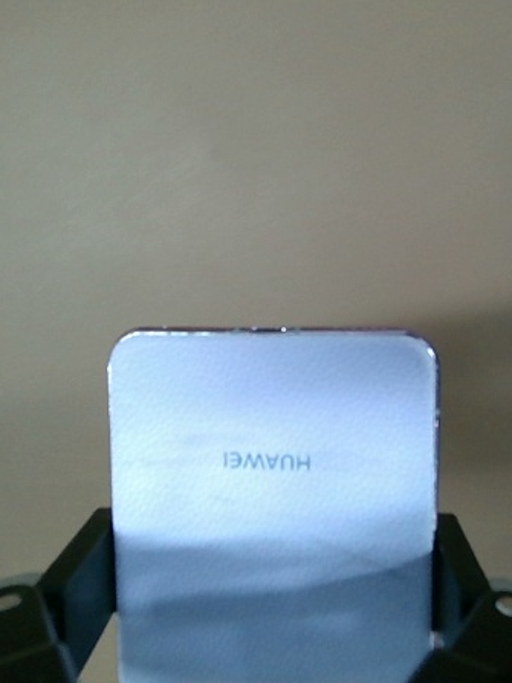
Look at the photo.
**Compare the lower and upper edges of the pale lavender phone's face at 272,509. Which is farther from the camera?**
the lower edge

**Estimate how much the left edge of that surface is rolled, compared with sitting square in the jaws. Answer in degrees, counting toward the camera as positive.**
-4

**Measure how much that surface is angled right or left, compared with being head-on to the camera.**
9 deg left

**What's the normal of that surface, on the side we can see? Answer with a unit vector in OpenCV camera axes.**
x=-0.17, y=0.09, z=-0.98

